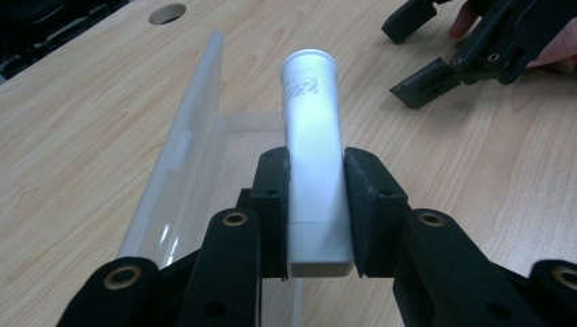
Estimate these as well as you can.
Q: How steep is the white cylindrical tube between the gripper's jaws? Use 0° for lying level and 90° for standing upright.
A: 7°.
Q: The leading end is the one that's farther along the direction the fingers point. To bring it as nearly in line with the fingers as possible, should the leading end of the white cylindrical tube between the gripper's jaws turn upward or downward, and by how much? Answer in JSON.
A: {"turn": "down", "degrees": 44}
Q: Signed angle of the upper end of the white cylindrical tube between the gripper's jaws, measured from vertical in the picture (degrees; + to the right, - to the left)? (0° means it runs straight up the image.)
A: -4
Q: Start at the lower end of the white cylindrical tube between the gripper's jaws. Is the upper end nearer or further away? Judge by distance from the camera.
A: Further away.
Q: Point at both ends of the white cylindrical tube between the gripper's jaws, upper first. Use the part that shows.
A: (306,49) and (323,276)
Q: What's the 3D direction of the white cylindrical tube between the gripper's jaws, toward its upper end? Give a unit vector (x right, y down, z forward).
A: (-0.02, -0.88, 0.47)
